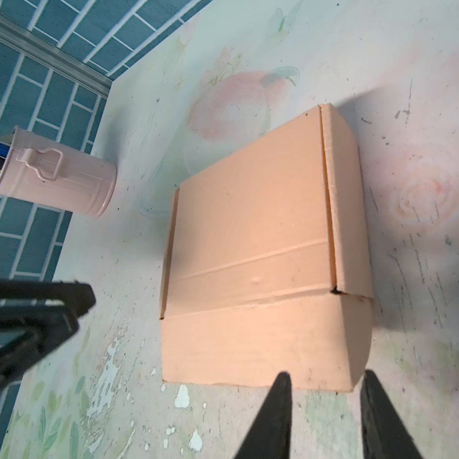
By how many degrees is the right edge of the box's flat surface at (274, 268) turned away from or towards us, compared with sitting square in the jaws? Towards us by 33°.
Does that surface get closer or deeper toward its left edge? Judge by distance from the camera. Deeper.
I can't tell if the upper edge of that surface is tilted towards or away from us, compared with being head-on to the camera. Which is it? Away from us.
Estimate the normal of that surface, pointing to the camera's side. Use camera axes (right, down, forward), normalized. x=-0.77, y=-0.22, z=-0.61
